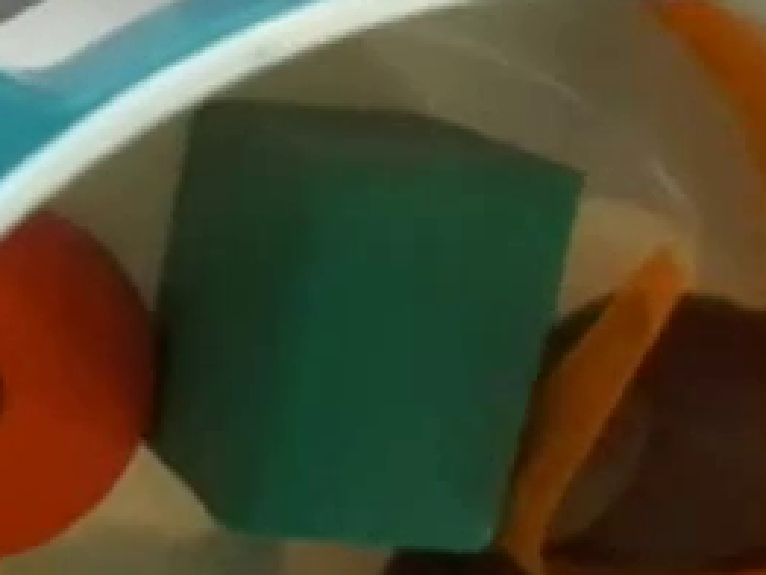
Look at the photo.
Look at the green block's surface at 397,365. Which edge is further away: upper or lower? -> lower
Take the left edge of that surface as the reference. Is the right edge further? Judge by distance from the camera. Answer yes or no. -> yes
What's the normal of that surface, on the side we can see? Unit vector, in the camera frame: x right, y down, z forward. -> (0.33, 0.23, -0.91)
